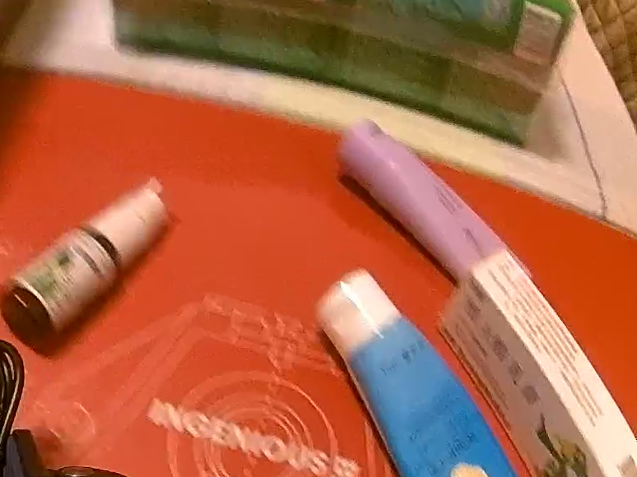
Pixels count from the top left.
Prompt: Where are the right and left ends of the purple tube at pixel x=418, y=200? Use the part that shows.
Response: x=489, y=270 and x=342, y=134

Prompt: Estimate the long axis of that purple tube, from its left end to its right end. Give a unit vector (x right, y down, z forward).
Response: x=0.74, y=0.65, z=-0.19

